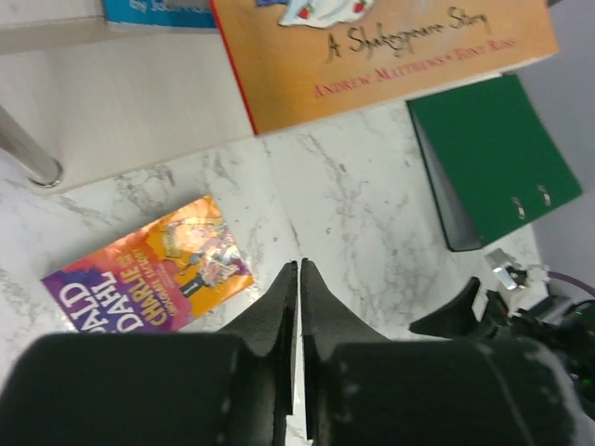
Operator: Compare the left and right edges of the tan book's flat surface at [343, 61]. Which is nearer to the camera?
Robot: the left edge
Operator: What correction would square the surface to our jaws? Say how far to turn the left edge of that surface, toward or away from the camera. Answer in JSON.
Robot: {"turn": "away", "degrees": 18}
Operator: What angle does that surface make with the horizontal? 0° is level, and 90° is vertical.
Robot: 7°
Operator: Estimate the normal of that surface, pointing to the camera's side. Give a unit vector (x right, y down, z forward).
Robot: (0.30, -0.02, -0.95)
